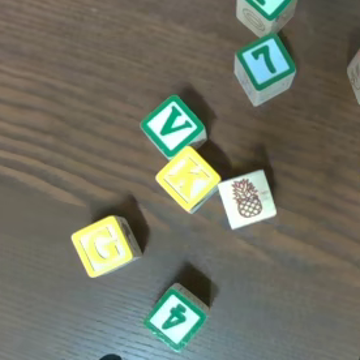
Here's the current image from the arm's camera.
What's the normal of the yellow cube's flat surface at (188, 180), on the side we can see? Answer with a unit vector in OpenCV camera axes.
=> (-0.10, -0.13, -0.99)
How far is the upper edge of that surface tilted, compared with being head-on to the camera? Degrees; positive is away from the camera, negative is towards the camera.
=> 8
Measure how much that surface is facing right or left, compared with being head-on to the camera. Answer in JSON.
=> {"direction": "left", "degrees": 4}
